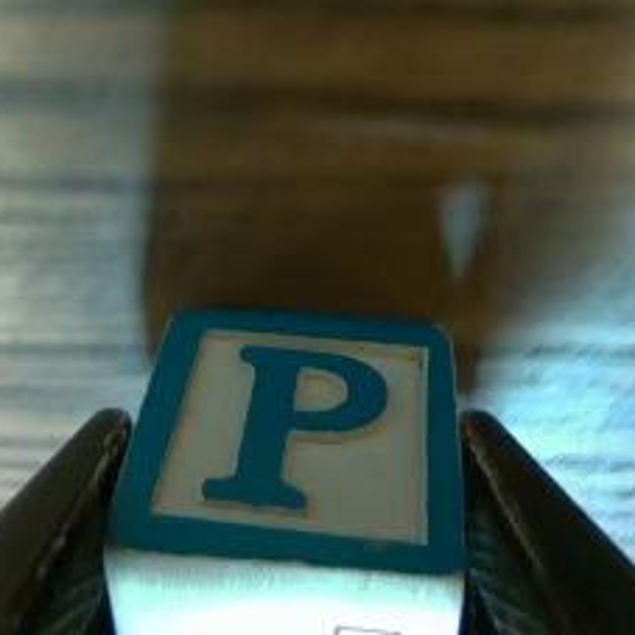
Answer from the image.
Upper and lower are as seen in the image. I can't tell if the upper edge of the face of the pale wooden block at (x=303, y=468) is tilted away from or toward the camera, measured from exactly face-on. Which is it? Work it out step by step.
Normal (right, down, forward): [0.01, -0.73, -0.68]
Result: Away.
